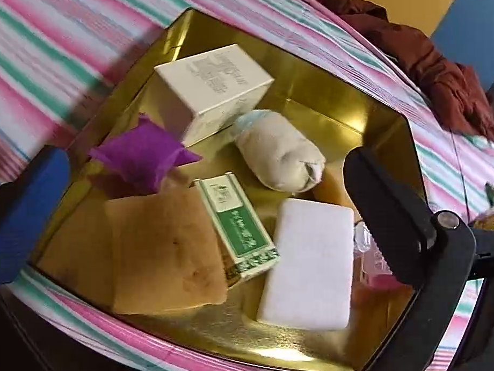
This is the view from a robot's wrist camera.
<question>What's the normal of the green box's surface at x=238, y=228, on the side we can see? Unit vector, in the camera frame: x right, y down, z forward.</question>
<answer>x=0.43, y=-0.52, z=-0.74</answer>
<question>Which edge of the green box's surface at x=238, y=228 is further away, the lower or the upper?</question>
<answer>upper</answer>
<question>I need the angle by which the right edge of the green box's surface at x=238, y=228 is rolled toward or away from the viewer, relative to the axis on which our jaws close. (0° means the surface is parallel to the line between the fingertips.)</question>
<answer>away by 19°</answer>
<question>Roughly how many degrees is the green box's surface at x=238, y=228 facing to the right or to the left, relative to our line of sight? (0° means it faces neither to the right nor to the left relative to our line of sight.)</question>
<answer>right by 27°</answer>
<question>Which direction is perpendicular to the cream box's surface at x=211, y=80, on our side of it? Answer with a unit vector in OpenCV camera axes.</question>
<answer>x=0.46, y=-0.45, z=-0.77</answer>
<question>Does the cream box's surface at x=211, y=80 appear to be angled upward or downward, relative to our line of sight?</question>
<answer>up</answer>
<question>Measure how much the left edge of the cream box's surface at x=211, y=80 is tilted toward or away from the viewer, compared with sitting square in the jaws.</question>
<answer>toward by 21°</answer>
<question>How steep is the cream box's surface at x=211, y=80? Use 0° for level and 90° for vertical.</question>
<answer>2°</answer>
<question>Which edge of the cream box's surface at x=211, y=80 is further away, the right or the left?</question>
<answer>right</answer>
